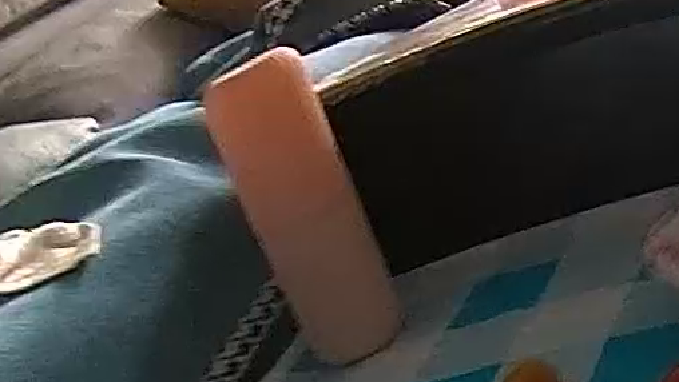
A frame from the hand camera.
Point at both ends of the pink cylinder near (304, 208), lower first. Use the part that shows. (368, 356) and (248, 61)
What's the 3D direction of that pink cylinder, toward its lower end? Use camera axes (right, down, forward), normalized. (0.40, 0.89, 0.20)
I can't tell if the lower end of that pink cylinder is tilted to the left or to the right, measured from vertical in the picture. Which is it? To the right.
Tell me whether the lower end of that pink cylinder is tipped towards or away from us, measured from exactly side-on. Away from us.
